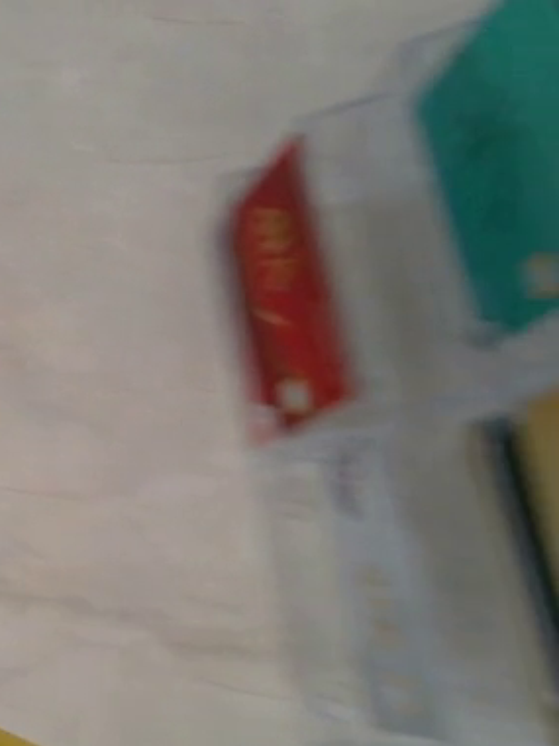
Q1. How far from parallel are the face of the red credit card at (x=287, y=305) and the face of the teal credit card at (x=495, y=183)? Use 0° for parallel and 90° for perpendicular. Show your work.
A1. Normal (right, down, forward): x=-0.85, y=0.00, z=-0.52
Other normal: x=-0.90, y=0.05, z=-0.43
Result: 7°

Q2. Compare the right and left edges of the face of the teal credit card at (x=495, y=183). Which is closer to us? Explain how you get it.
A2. Normal (right, down, forward): x=-0.90, y=0.05, z=-0.43
Result: right

